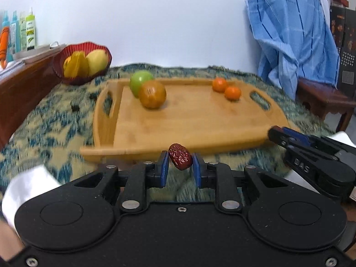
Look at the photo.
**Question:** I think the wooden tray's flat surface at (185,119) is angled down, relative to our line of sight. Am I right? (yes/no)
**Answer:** no

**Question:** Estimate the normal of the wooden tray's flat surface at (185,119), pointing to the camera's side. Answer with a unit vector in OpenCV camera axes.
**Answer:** [0.07, -0.78, -0.62]

